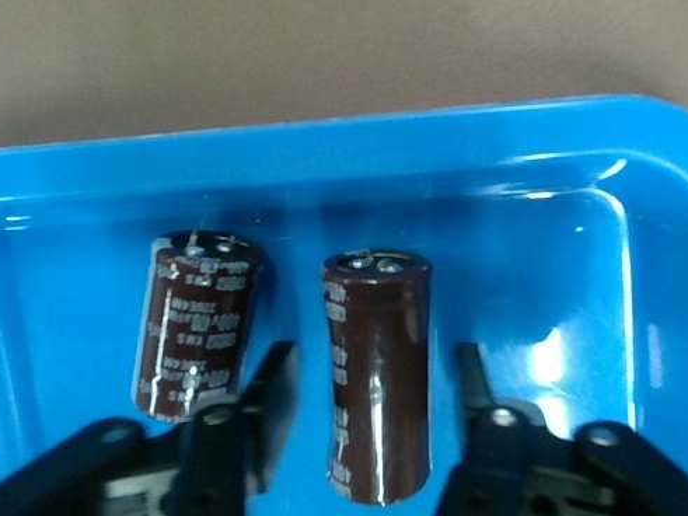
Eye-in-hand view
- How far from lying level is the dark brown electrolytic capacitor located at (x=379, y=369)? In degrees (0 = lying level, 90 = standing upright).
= 4 degrees
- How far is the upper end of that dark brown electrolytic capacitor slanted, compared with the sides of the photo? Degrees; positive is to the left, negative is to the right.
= 2
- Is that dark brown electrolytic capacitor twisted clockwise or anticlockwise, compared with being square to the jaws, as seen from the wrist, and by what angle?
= 0 degrees
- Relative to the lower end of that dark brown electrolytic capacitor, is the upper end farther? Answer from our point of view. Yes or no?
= No
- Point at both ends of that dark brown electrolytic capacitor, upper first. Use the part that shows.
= (x=376, y=249) and (x=383, y=505)
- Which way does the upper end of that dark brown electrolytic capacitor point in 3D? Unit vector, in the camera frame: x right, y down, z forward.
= [-0.04, -0.95, -0.30]
